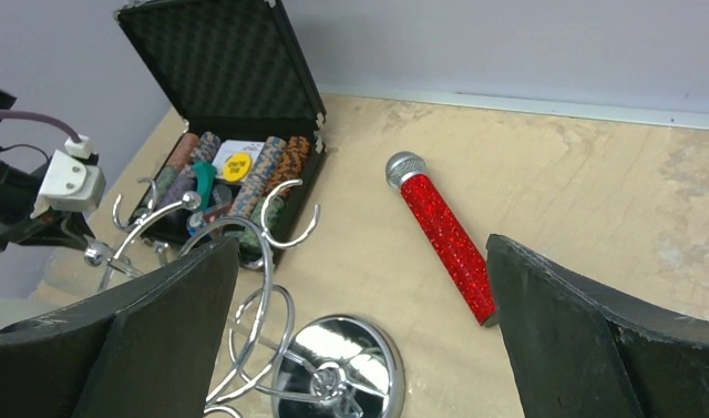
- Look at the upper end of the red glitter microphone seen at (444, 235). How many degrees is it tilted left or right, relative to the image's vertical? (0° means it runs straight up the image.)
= Left by 32 degrees
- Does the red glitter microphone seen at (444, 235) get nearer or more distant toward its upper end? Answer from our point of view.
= More distant
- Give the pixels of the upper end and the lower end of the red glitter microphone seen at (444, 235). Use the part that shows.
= (394, 154) and (497, 322)
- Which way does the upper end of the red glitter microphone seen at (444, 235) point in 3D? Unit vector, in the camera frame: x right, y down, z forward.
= [-0.35, -0.73, 0.59]
